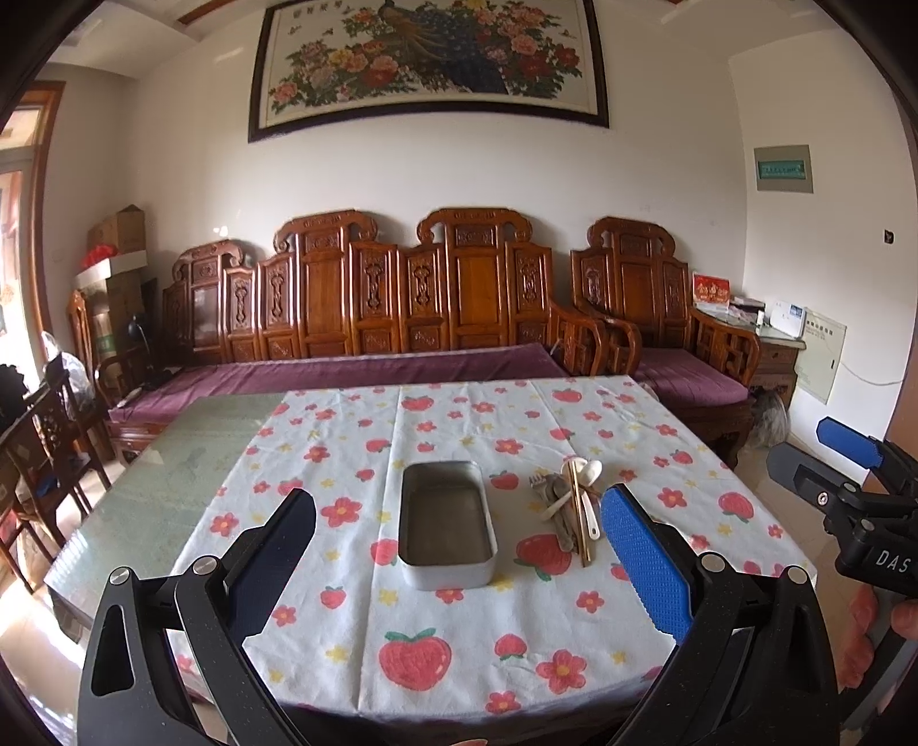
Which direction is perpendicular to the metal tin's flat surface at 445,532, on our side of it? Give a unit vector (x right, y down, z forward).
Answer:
[-0.01, -0.92, -0.39]
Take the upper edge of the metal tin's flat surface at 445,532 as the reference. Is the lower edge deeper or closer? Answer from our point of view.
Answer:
Closer.
